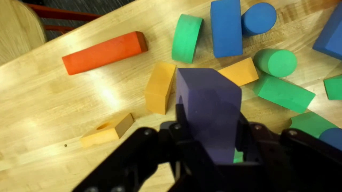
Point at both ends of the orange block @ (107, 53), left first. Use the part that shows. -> (65, 68) and (144, 39)
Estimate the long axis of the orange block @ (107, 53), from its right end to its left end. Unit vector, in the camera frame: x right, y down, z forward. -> [-0.94, 0.28, 0.21]
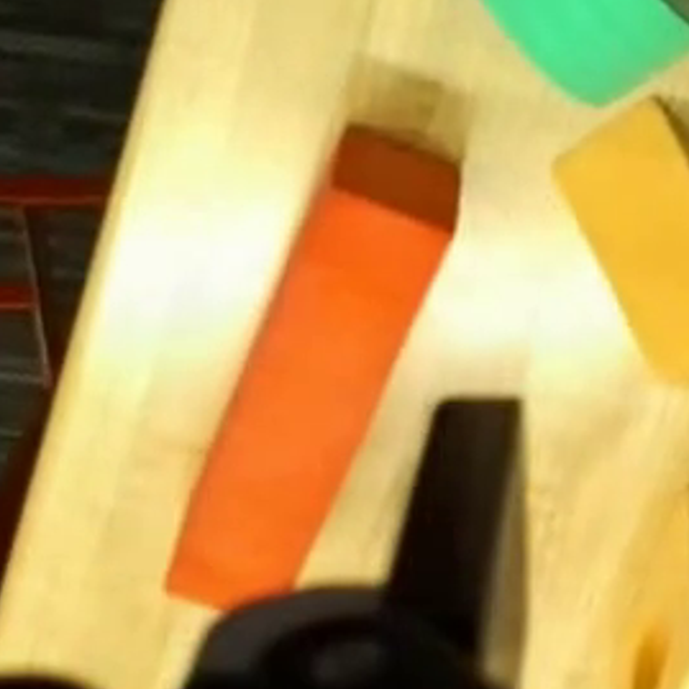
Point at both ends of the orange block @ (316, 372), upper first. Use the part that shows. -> (418, 145) and (210, 607)
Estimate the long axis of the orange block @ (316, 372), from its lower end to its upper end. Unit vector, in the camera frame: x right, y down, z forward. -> [0.35, -0.79, -0.51]
